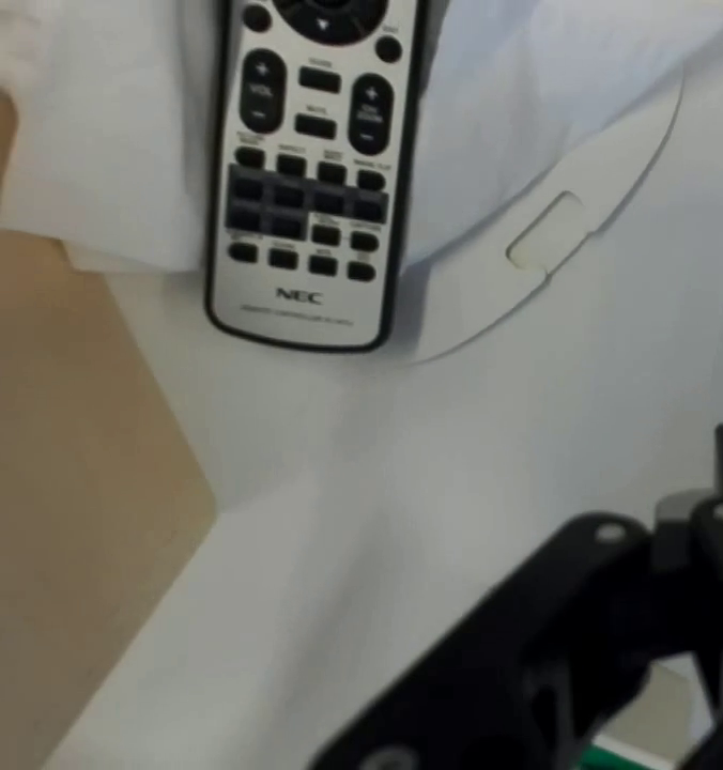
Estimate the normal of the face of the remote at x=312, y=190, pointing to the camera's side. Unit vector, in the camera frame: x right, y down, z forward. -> [-0.17, 0.26, -0.95]
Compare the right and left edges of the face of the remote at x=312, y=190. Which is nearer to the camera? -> Right
